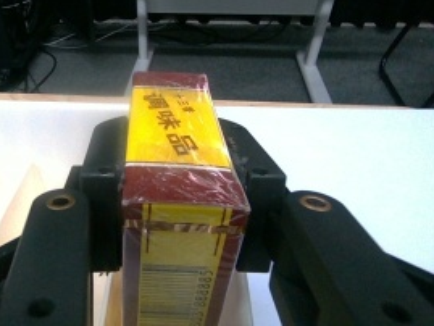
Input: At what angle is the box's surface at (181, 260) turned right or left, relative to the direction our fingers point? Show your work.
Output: Normal (right, down, forward): x=0.16, y=0.60, z=-0.78
Fingers: x=-0.22, y=-0.39, z=0.89
Result: left by 2 degrees
